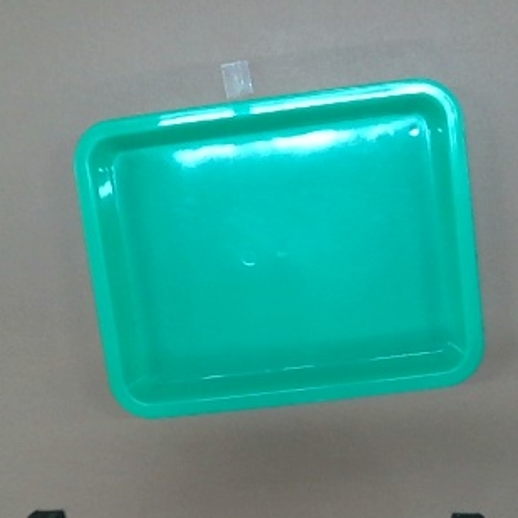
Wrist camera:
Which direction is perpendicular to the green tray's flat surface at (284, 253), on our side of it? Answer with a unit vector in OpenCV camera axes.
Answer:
x=-0.09, y=0.11, z=-0.99
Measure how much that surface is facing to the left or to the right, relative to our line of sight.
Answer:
to the left by 3 degrees
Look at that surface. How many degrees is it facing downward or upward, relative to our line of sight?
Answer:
downward by 6 degrees
